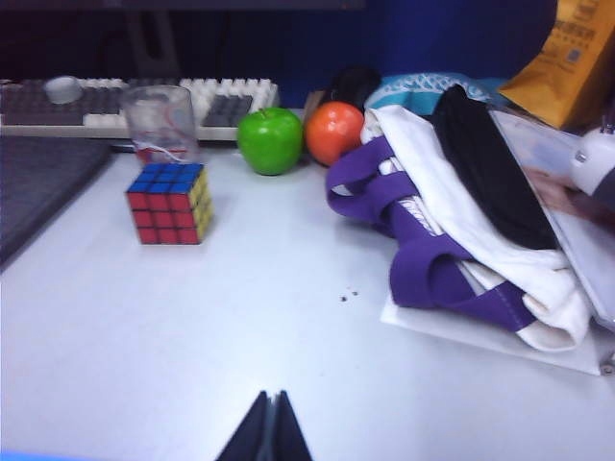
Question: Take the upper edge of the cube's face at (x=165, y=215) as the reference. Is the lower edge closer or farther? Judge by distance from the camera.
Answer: farther

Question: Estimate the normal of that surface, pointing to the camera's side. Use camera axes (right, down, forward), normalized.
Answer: [-0.04, 0.58, -0.82]

